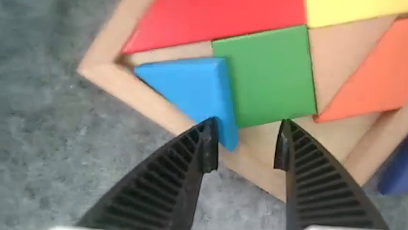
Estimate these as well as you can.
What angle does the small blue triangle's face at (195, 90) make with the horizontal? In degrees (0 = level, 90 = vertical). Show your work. Normal (right, down, forward): x=-0.26, y=0.50, z=-0.83
Up: x=-0.07, y=0.32, z=-0.94
Result: 16°
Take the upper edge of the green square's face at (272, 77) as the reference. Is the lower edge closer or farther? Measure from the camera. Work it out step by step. Normal (right, down, forward): x=-0.04, y=0.37, z=-0.93
Result: farther
